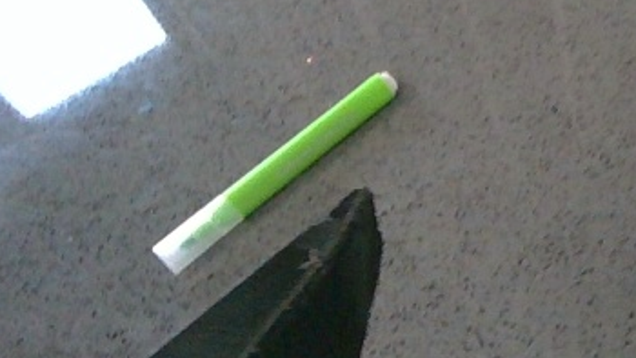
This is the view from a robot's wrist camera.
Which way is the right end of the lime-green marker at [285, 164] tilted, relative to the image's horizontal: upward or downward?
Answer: Up
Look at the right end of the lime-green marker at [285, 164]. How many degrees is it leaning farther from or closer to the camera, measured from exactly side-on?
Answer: Farther by 5 degrees
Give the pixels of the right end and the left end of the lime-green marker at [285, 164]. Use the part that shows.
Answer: [393, 78] and [163, 262]
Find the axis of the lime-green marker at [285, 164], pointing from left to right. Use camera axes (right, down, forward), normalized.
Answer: [0.76, -0.64, 0.10]
